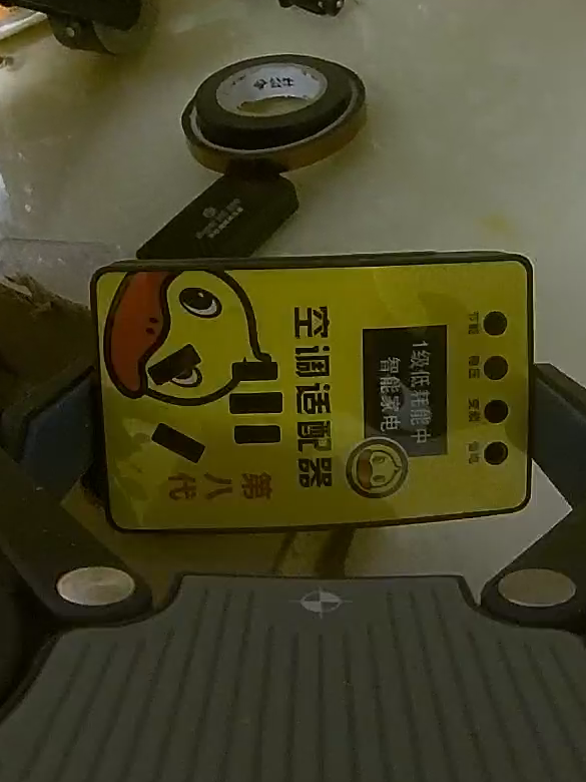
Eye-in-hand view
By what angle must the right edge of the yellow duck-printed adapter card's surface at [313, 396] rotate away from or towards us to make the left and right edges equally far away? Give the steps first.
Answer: Normal (right, down, forward): (0.05, 0.05, -1.00)
Result: Turn it 5° towards us.
